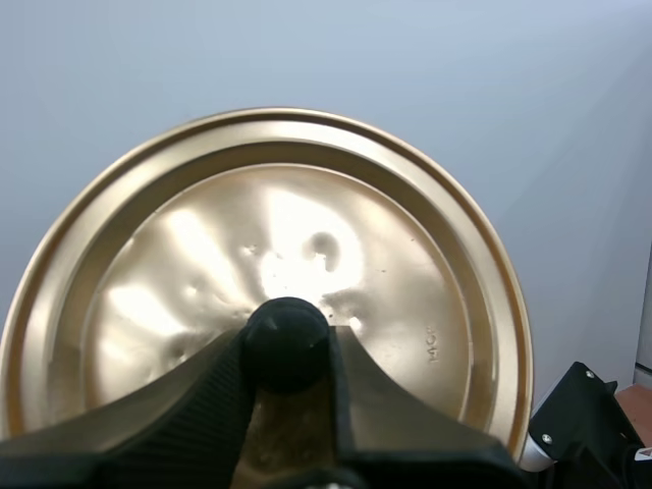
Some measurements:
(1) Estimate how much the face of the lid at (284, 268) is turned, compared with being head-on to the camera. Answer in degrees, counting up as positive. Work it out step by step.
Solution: Normal (right, down, forward): [0.09, -0.19, -0.98]
Result: 8
